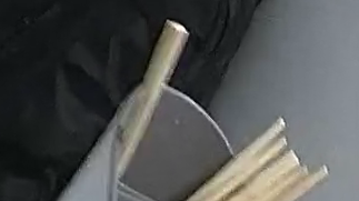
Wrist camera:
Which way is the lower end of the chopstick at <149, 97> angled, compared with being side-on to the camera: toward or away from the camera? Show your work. Ends: lower <117, 171>; upper <177, 23>
Axis, upper to lower (right, down, forward): [-0.43, 0.84, 0.33]
Result: Away
